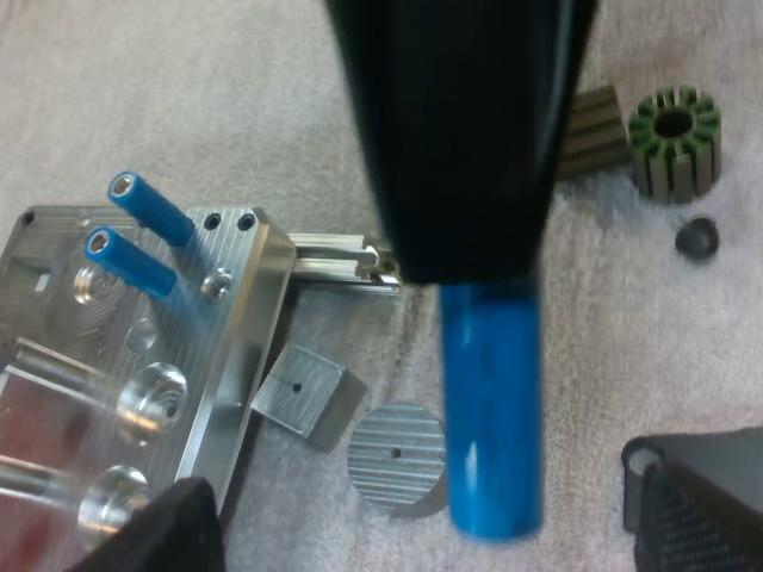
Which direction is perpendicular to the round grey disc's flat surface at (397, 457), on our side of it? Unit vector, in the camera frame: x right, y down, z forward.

x=-0.37, y=-0.40, z=-0.84

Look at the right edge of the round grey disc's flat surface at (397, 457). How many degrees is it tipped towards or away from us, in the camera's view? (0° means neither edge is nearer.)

Towards by 21°.

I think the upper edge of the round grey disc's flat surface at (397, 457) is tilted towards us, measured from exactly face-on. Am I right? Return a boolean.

False

